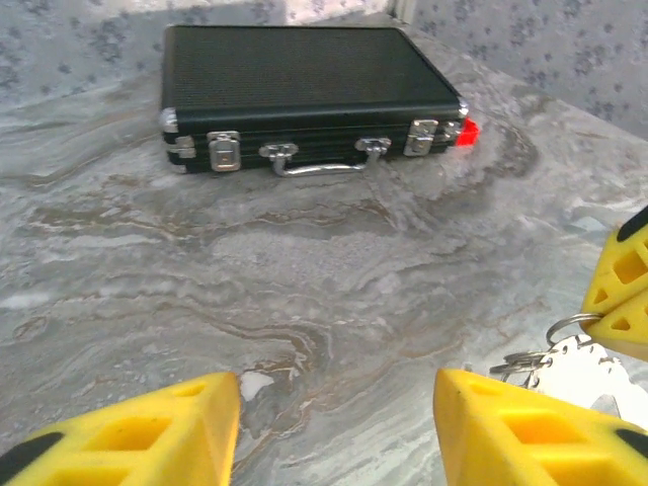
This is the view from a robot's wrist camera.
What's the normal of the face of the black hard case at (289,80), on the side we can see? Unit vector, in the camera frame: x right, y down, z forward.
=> x=0.10, y=-0.65, z=-0.75
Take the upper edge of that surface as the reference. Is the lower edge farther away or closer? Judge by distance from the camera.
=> Closer.
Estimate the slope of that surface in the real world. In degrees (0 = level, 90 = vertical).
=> 1°.
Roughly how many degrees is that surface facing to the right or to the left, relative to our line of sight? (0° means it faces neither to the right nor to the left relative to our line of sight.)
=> Right by 6°.
